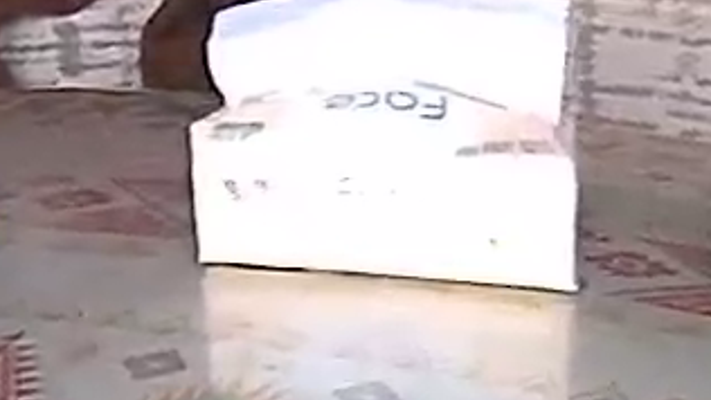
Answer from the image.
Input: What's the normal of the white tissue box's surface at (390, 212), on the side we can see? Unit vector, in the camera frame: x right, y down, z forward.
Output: (-0.15, 0.25, -0.96)
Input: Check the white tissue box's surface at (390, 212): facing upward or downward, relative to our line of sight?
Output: Down.
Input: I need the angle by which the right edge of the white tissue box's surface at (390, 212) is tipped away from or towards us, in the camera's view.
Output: Towards by 8°.
